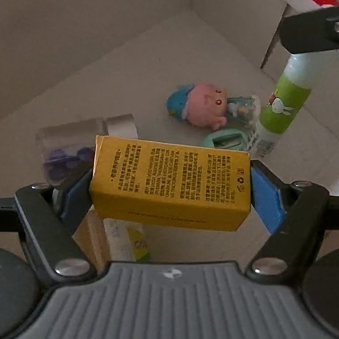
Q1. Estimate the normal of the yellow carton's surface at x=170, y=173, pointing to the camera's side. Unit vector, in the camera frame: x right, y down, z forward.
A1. x=0.04, y=-0.47, z=-0.88

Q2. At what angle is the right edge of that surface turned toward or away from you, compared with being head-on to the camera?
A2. 3 degrees away from me

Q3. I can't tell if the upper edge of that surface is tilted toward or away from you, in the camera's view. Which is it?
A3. away from me

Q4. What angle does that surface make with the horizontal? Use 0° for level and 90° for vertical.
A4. 9 degrees

